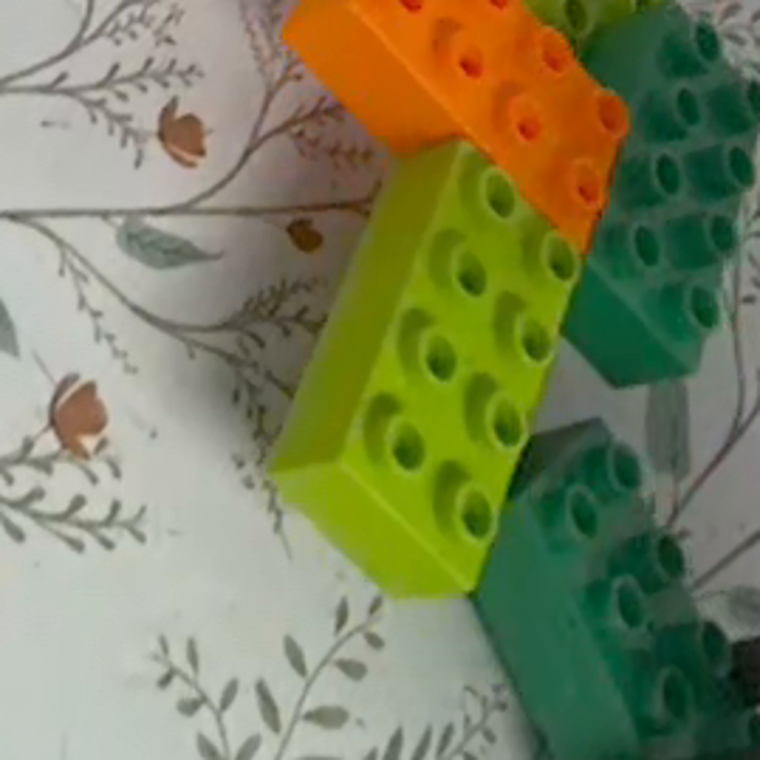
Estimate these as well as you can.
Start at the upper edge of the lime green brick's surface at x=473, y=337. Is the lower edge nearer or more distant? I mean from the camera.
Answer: Nearer
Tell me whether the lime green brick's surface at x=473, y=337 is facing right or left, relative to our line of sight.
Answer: Right
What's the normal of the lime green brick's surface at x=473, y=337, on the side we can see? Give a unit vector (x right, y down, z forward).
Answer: [0.65, -0.10, -0.76]
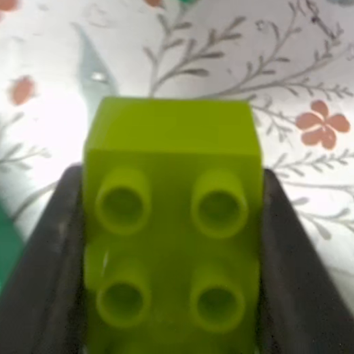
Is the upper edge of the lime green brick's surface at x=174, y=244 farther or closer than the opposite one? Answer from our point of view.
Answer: Closer
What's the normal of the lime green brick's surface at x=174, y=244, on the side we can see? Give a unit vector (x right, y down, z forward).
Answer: [0.02, 0.45, -0.89]
